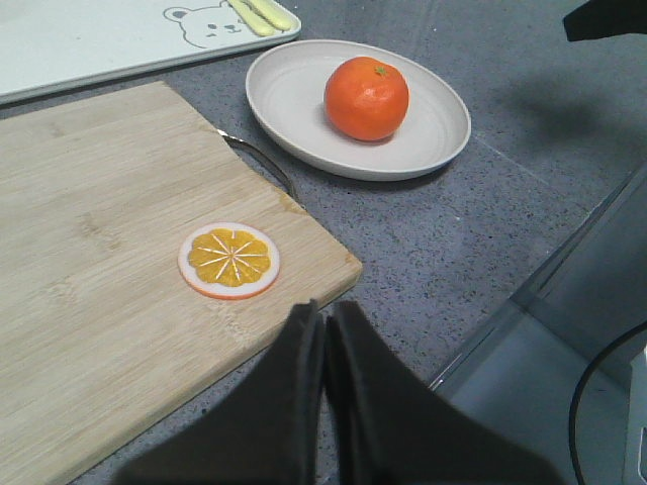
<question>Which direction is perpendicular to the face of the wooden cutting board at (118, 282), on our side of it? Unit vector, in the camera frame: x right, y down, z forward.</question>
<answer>x=0.16, y=-0.66, z=-0.74</answer>
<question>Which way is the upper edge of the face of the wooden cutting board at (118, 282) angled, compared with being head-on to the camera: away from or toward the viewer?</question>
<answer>Away</answer>
